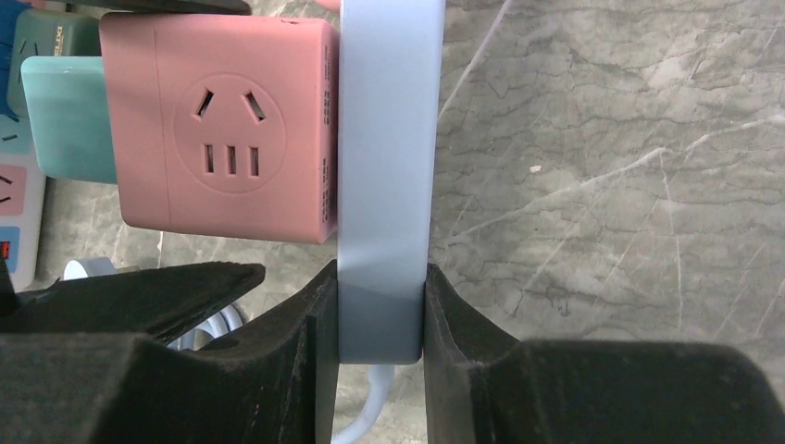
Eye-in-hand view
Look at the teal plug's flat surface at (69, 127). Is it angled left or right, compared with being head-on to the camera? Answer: Left.
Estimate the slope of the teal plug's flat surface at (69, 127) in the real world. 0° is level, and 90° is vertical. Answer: 21°.
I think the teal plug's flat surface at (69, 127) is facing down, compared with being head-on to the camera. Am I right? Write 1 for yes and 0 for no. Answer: 1
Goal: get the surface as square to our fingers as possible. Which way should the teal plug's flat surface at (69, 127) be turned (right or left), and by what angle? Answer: Turn it 6° right.
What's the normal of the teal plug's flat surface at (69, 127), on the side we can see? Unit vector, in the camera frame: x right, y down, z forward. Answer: [-0.12, 0.28, -0.95]
